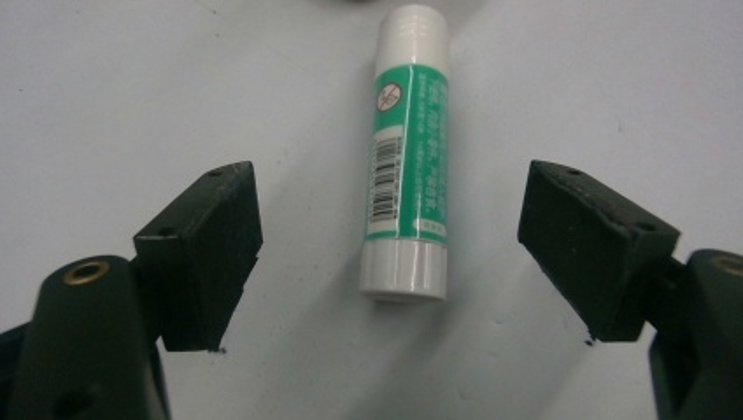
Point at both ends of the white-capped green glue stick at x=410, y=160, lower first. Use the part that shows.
x=400, y=301 and x=419, y=6
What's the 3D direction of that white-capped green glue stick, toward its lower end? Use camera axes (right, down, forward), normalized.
[-0.09, 0.94, -0.32]
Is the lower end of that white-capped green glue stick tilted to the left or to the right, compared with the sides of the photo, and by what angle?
Left by 4°.
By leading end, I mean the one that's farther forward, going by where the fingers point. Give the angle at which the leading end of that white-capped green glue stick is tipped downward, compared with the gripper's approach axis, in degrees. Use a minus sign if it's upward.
-54
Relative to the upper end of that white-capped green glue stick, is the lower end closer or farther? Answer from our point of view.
Closer.
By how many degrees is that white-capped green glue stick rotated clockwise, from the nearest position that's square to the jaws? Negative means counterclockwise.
6
